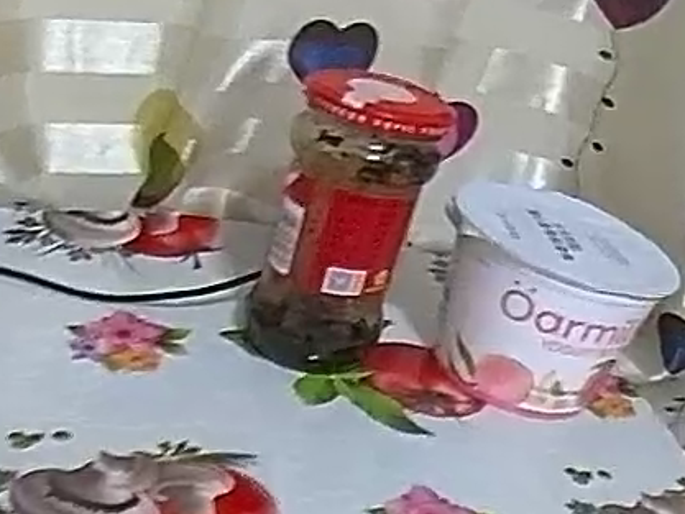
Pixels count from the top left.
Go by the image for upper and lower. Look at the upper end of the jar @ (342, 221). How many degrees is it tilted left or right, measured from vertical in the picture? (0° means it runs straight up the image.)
Right by 17°.
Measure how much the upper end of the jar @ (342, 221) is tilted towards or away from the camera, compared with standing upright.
0°.
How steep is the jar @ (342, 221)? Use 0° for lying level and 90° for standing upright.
90°.
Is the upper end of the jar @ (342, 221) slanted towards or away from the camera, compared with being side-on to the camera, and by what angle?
Towards by 21°.
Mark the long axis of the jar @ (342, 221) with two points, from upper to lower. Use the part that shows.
(388, 76) and (300, 368)
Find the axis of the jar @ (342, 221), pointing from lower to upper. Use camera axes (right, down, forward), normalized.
x=0.25, y=-0.89, z=-0.39
